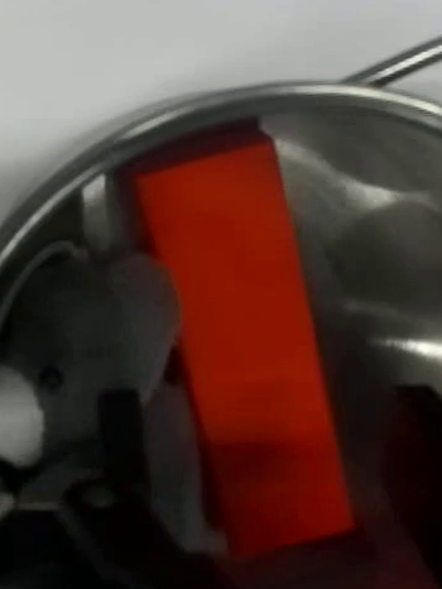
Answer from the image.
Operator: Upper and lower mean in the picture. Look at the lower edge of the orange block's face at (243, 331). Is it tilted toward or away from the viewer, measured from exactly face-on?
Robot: Away
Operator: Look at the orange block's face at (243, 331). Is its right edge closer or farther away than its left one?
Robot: Farther away
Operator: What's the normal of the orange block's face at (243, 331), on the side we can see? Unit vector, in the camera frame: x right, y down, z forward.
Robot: (0.24, 0.22, -0.95)
